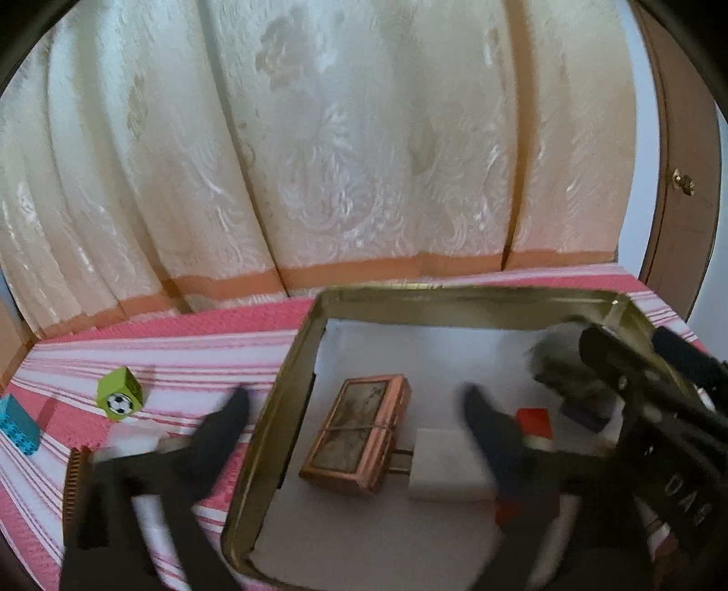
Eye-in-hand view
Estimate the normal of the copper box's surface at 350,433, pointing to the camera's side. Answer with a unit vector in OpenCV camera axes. [-0.41, -0.82, -0.40]
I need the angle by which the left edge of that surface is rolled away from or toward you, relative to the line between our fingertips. Away by 26°
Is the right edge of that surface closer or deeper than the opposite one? Closer
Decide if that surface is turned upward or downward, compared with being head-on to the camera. Up
